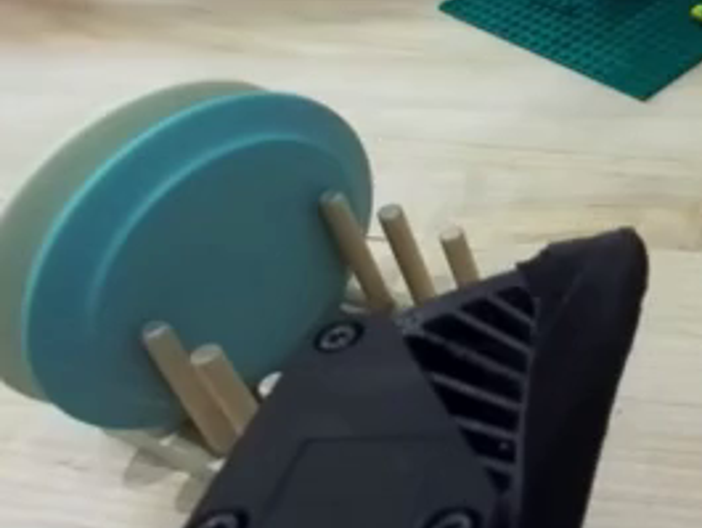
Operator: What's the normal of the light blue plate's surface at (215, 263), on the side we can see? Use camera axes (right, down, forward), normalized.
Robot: (0.67, 0.40, -0.62)
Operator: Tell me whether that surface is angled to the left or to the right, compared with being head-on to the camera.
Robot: Right
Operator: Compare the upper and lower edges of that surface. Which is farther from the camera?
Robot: Lower
